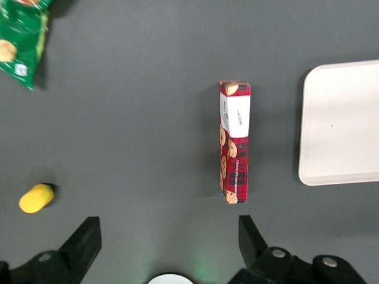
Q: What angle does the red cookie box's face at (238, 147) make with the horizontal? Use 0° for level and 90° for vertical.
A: 4°
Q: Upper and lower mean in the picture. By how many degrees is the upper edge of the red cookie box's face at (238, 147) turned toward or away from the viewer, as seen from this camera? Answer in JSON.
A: {"direction": "toward", "degrees": 21}
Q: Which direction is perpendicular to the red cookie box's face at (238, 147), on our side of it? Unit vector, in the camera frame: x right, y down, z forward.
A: x=-0.05, y=0.33, z=-0.94
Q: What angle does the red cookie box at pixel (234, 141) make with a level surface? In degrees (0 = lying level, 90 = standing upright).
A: 2°
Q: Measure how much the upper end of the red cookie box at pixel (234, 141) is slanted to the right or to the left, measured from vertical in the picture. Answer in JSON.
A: {"direction": "right", "degrees": 1}
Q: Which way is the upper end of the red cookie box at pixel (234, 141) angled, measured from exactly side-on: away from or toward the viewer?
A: Toward
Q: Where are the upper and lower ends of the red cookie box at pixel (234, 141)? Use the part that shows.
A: (235, 80) and (233, 203)
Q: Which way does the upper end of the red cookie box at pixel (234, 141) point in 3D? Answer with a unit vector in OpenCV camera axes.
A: x=-0.04, y=-0.94, z=-0.34
